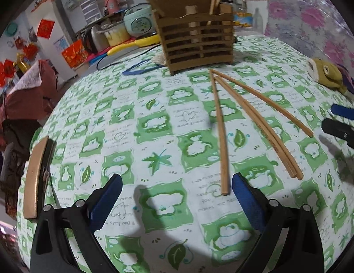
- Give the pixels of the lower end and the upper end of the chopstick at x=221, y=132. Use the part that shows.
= x=225, y=195 and x=210, y=70
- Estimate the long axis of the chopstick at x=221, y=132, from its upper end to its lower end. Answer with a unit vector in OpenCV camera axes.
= [-0.10, 0.80, -0.59]
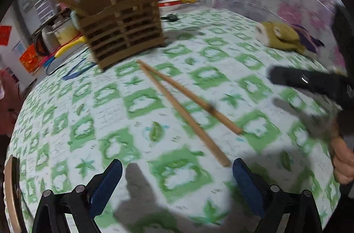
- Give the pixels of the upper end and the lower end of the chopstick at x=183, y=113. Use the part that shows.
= x=136, y=61 and x=229, y=166
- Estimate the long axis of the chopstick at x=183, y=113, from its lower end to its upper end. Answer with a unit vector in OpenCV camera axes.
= [-0.53, -0.65, 0.54]
